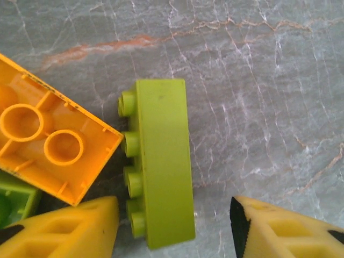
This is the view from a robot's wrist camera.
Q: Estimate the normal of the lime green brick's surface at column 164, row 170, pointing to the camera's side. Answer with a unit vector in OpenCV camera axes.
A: (0.27, 0.03, -0.96)
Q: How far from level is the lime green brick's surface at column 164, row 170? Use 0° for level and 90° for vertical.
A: 3 degrees
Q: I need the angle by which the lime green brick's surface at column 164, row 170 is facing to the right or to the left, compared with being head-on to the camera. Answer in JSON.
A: {"direction": "right", "degrees": 14}
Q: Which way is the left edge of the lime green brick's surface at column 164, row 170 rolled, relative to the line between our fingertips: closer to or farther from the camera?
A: closer
